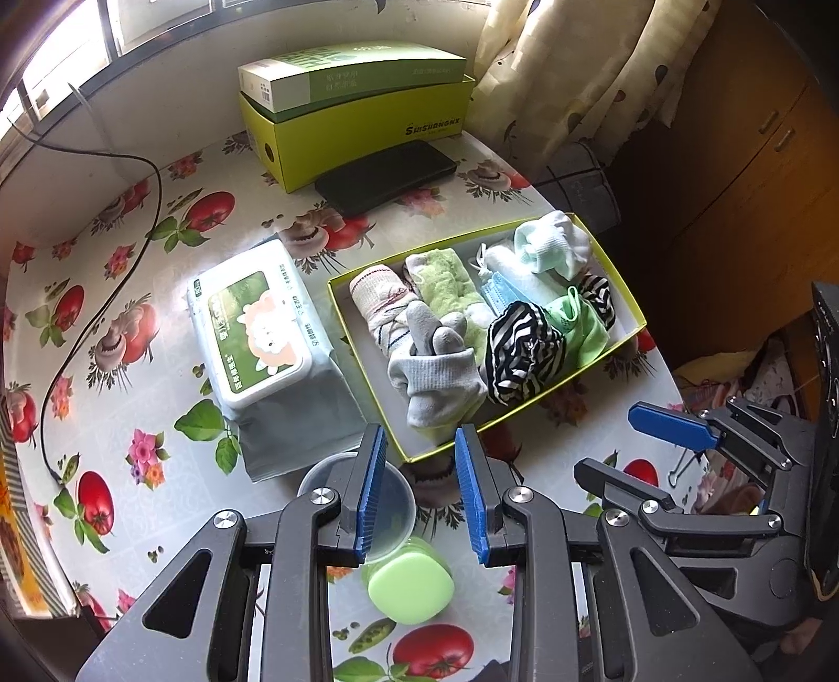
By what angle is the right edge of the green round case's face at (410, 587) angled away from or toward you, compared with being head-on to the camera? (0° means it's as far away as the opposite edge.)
7 deg away from me.
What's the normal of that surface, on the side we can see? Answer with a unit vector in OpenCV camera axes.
[0.14, -0.39, -0.91]
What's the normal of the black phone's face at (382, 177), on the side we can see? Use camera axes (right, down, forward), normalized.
[0.14, -0.36, -0.92]
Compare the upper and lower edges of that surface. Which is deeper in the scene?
The upper edge.
